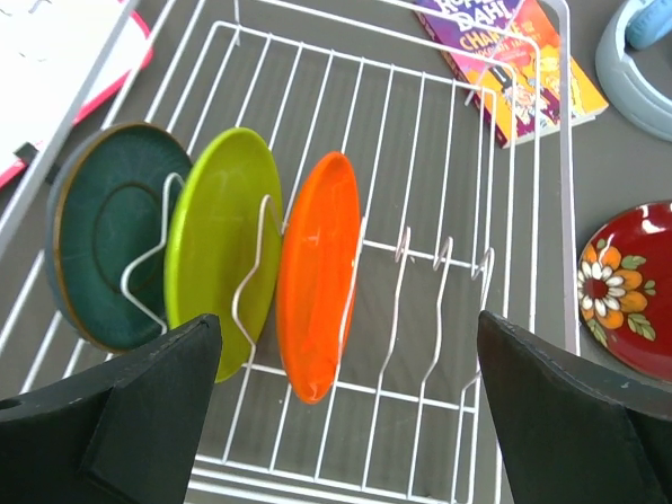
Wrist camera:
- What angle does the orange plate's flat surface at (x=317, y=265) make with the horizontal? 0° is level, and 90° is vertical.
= 71 deg
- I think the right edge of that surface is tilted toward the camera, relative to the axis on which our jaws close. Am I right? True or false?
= False
